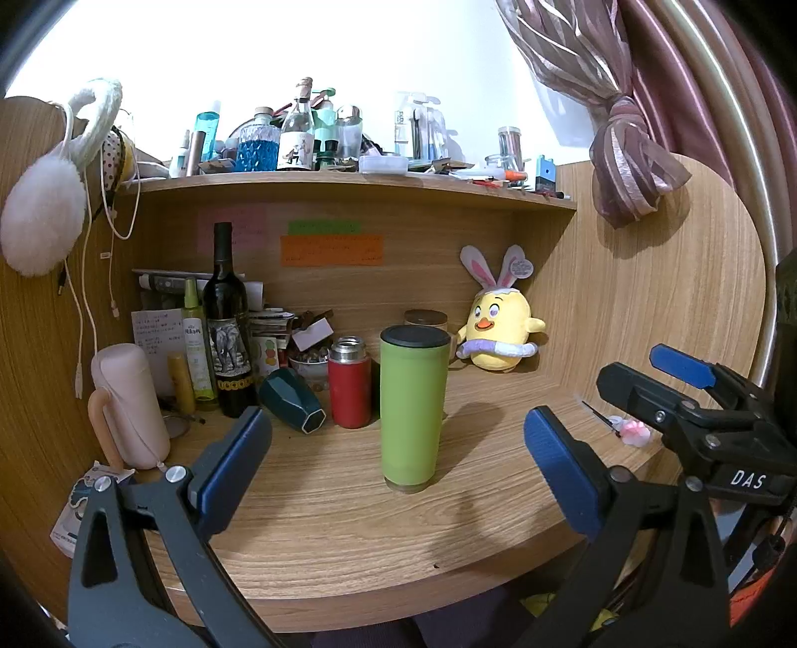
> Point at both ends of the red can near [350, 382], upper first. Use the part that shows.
[347, 336] and [353, 428]
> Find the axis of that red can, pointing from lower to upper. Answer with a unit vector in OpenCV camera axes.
x=0.00, y=-0.97, z=-0.24
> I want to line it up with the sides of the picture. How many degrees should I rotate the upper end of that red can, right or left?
turn it right by 4°
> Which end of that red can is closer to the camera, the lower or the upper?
upper
